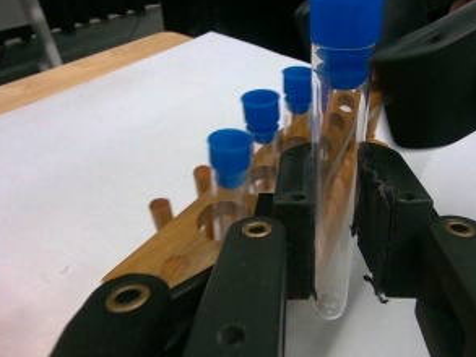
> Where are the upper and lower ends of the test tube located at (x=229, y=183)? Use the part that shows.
(x=230, y=129) and (x=227, y=239)
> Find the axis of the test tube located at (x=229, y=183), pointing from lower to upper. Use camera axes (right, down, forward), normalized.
(0.03, -0.79, -0.61)
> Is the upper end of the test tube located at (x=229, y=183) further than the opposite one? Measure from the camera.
no
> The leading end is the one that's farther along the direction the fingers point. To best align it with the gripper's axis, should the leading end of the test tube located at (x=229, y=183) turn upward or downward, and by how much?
turn it 73 degrees up
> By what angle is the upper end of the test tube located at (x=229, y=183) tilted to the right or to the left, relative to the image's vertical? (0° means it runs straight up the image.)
1 degree right
